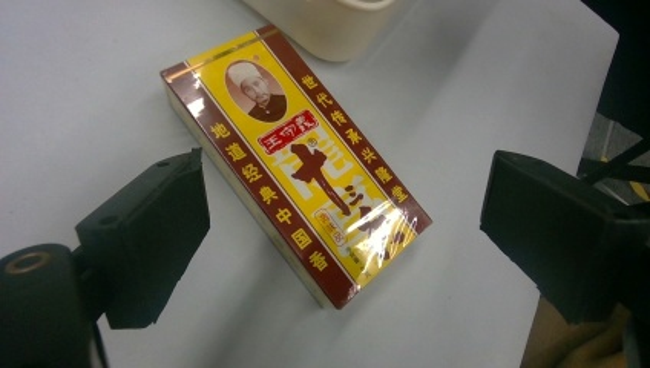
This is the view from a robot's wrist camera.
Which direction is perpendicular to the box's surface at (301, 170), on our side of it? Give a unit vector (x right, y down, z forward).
(0.27, -0.31, -0.91)

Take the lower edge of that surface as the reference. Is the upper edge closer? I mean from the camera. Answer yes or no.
no

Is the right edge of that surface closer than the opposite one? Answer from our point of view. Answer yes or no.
no

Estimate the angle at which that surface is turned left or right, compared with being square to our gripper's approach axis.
19 degrees right

